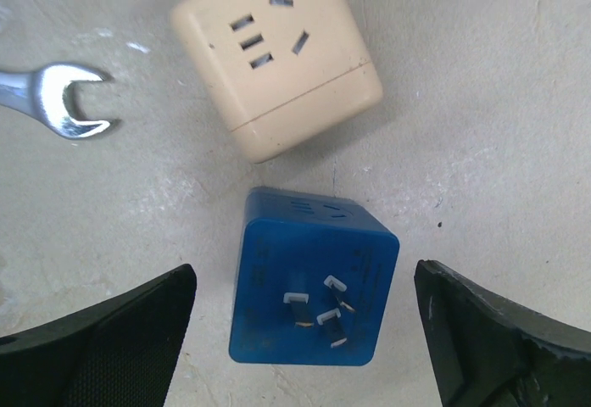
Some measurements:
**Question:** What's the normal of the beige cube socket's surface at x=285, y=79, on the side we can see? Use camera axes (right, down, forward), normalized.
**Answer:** x=0.05, y=0.23, z=-0.97

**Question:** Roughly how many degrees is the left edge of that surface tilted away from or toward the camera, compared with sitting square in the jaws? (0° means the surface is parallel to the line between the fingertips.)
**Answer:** toward the camera by 8 degrees

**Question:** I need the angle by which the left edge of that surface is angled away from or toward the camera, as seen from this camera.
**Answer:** toward the camera by 1 degree

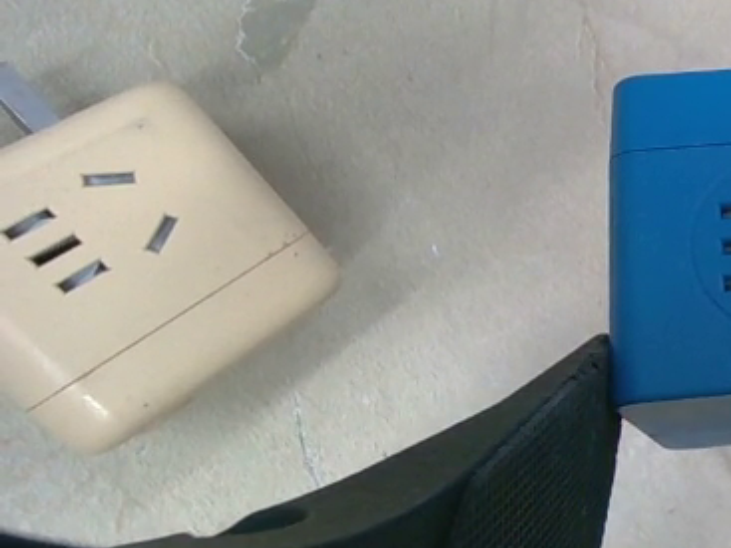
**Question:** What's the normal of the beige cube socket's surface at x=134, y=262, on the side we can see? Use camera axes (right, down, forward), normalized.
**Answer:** x=0.16, y=-0.05, z=-0.99

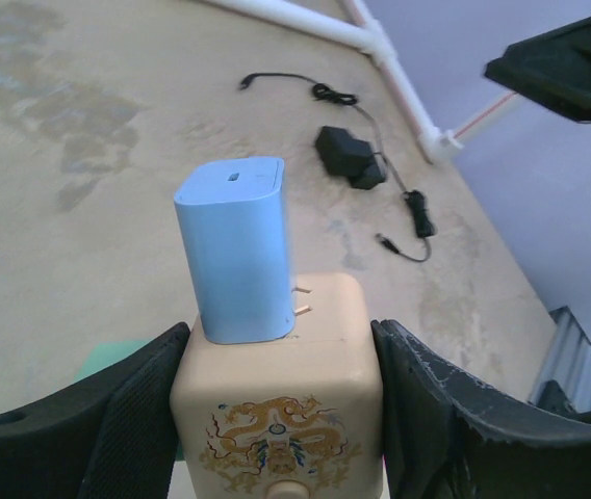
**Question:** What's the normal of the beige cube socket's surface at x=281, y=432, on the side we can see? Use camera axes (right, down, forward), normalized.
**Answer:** x=-0.05, y=0.34, z=-0.94

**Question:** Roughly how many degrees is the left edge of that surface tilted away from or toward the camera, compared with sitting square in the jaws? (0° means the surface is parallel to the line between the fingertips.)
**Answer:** away from the camera by 1 degree

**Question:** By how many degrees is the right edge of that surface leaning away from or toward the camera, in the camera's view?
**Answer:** toward the camera by 5 degrees

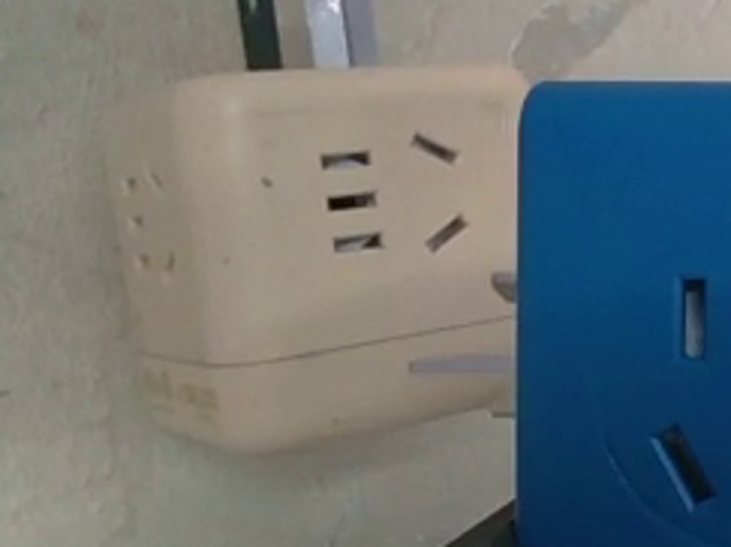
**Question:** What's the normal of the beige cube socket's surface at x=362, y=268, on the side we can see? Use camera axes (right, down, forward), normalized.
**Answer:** x=0.35, y=0.00, z=-0.94

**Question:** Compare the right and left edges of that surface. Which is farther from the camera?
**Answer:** the right edge

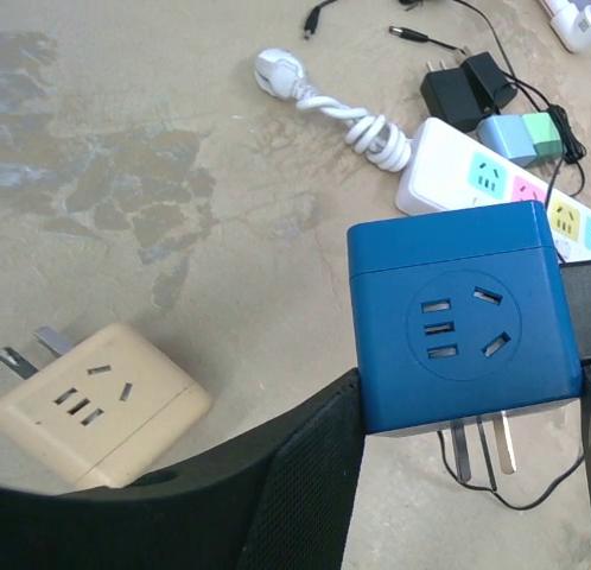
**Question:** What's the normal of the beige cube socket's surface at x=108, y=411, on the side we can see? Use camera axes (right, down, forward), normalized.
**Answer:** x=0.24, y=-0.31, z=-0.92

